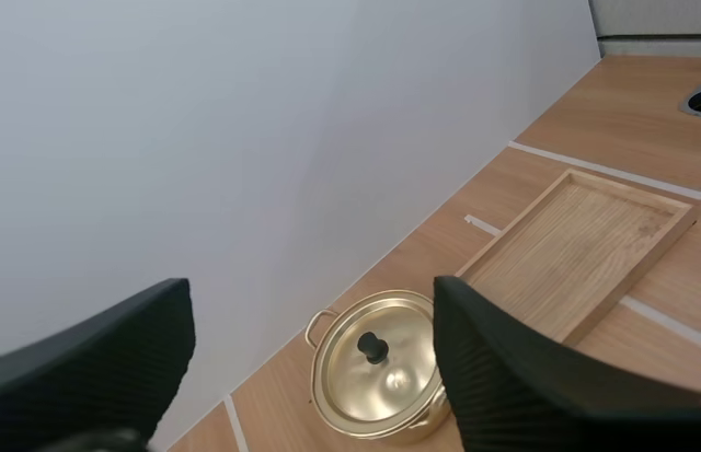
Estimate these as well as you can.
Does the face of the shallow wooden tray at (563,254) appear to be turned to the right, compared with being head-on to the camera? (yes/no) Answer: no
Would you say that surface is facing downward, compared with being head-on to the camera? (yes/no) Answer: no
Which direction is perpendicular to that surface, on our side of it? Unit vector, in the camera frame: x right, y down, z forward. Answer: x=-0.49, y=-0.66, z=-0.57
